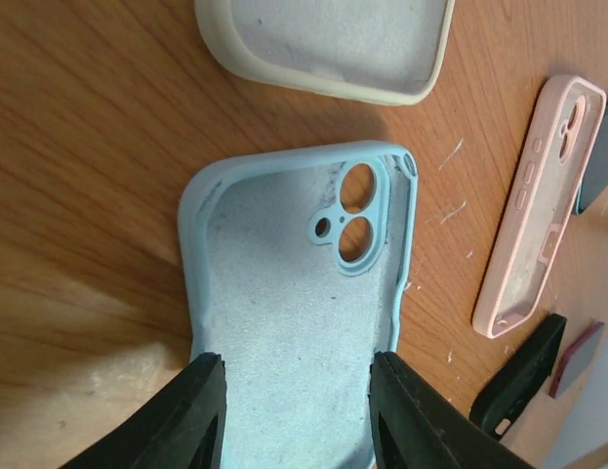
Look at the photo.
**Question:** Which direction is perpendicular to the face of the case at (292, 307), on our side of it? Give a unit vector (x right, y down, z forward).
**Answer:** [0.61, 0.29, -0.74]

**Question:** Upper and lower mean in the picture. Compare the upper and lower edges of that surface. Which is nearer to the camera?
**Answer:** The upper edge.

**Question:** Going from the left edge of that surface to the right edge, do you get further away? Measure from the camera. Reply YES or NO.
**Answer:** YES

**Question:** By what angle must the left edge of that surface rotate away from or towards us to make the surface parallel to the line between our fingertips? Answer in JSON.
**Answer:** {"turn": "away", "degrees": 36}

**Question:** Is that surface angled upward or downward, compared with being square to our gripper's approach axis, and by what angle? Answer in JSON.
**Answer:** {"direction": "up", "degrees": 3}

